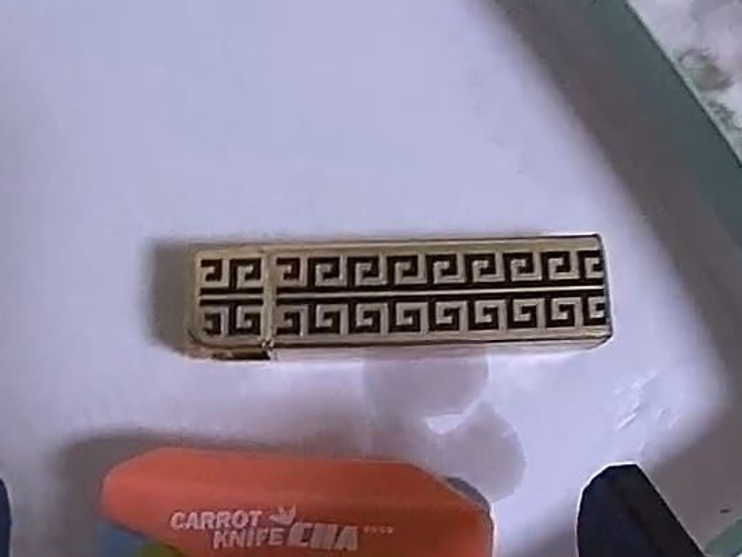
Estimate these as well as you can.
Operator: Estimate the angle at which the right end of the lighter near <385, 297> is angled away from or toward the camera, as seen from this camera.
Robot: away from the camera by 3°
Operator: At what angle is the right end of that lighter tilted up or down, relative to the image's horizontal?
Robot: up by 3°
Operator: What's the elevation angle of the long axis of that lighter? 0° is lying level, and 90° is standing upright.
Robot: 0°
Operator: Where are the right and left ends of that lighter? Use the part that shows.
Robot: <611, 285> and <160, 307>
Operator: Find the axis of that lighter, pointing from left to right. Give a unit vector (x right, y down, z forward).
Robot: [1.00, -0.05, 0.03]
